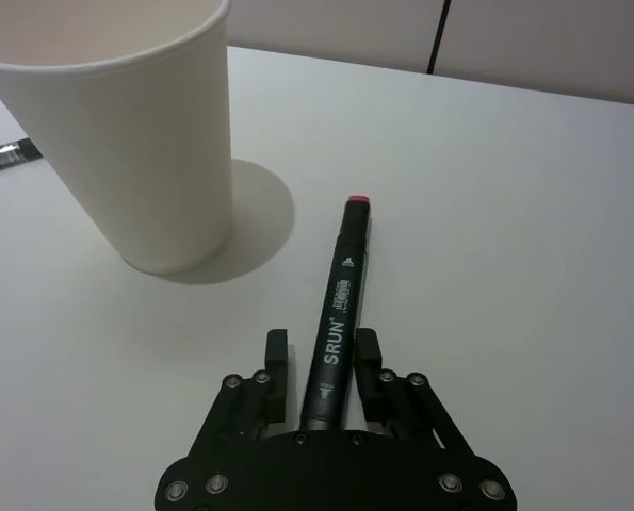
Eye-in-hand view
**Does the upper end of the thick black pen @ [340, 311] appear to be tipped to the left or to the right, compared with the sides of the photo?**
to the right

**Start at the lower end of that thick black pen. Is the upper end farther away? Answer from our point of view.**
yes

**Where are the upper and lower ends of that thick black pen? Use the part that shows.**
[358, 195] and [321, 433]

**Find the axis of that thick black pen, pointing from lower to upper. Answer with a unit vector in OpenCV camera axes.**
(0.16, -0.75, 0.64)

